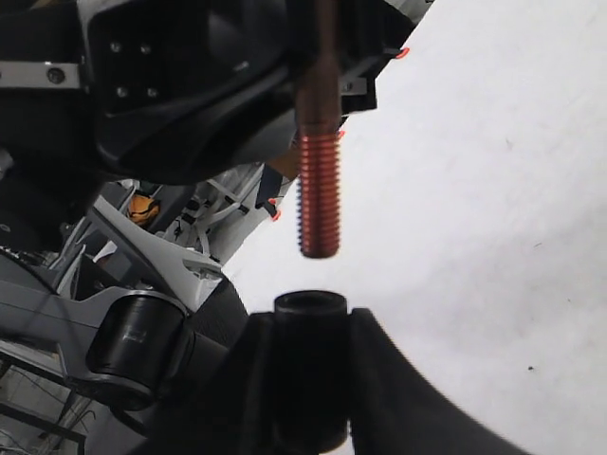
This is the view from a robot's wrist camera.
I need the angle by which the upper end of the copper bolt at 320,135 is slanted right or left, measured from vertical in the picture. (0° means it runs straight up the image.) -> 2° right
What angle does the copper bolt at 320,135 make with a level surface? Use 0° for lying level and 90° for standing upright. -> 40°
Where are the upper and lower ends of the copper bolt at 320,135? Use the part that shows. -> 325,0 and 315,258
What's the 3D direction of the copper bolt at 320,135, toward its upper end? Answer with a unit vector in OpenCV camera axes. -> x=0.03, y=-0.96, z=-0.28
